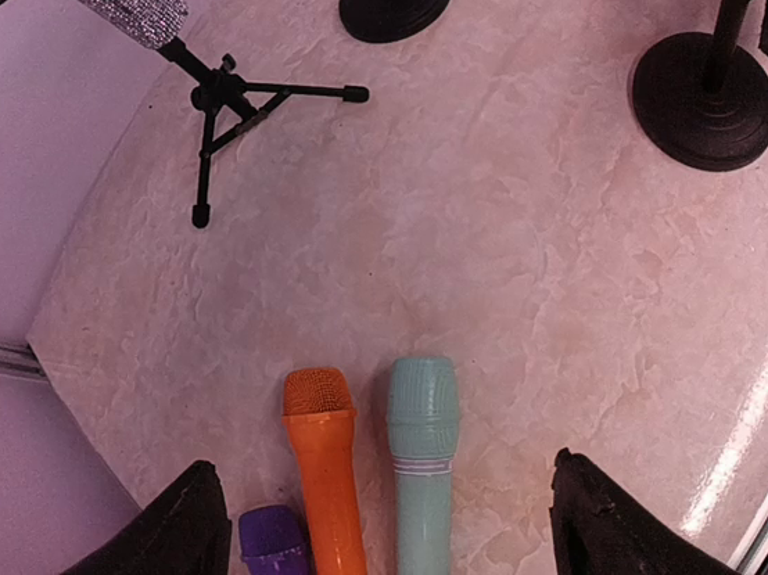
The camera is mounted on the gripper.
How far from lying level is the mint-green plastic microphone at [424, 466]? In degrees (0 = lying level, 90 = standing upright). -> 6°
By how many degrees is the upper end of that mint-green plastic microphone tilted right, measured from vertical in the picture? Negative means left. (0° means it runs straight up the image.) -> -1
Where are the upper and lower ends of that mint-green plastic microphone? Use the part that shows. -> [421, 357] and [425, 574]
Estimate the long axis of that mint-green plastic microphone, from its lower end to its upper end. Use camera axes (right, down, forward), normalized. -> [-0.03, -0.99, 0.13]
